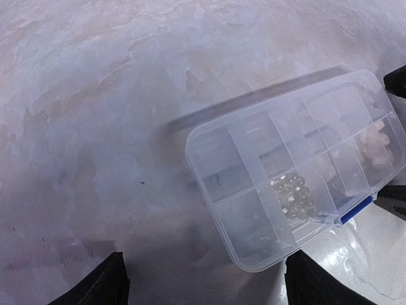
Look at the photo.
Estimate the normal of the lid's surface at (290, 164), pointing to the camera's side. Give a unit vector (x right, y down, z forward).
x=0.04, y=-0.25, z=-0.97
